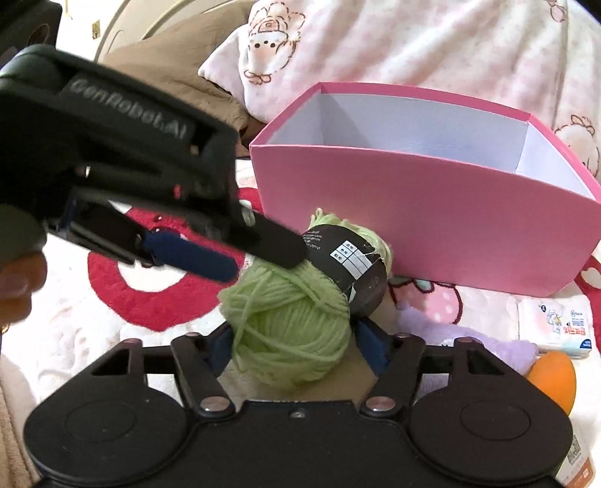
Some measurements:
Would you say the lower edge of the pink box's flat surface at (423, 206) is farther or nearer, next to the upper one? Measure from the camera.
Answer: farther
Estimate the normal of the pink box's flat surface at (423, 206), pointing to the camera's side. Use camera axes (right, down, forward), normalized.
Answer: [-0.28, 0.71, -0.65]
